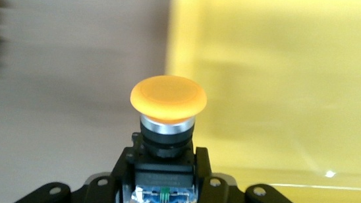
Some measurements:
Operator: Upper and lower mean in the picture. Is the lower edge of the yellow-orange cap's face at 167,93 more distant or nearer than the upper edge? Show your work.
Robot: Normal (right, down, forward): [0.03, -0.79, -0.61]
Result: Nearer.
